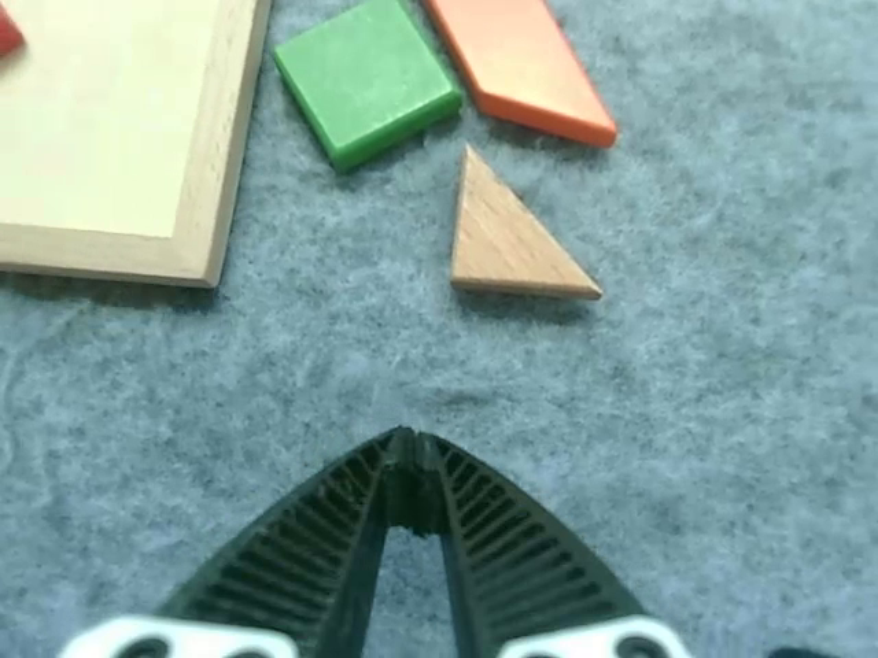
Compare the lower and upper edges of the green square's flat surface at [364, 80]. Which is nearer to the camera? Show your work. Normal (right, down, forward): x=-0.04, y=-0.21, z=-0.98
Result: The lower edge.
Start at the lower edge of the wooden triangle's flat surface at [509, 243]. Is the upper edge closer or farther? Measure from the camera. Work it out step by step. Normal (right, down, forward): x=-0.05, y=-0.23, z=-0.97
Result: Farther.
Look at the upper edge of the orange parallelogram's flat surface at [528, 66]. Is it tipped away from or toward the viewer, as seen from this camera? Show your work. Normal (right, down, forward): x=-0.03, y=-0.23, z=-0.97
Result: Away from the viewer.
